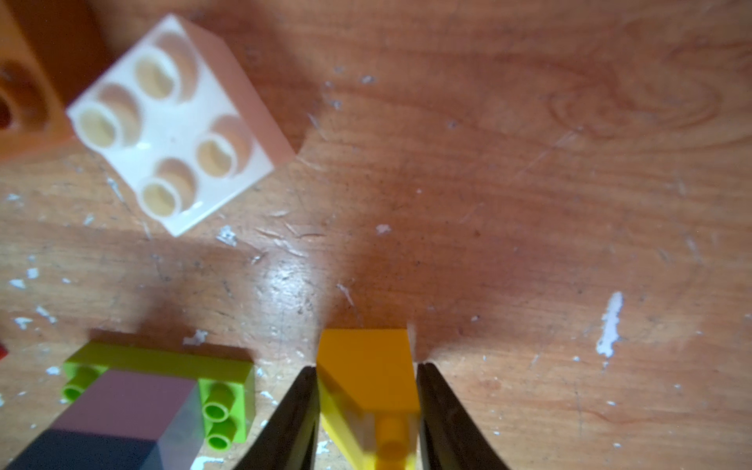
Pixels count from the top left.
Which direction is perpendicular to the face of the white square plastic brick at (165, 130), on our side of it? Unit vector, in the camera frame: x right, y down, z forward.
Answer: [0.07, 0.39, -0.92]
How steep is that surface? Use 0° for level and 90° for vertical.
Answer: 3°
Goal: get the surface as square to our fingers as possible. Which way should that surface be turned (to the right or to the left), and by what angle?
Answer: Turn it left by 3°
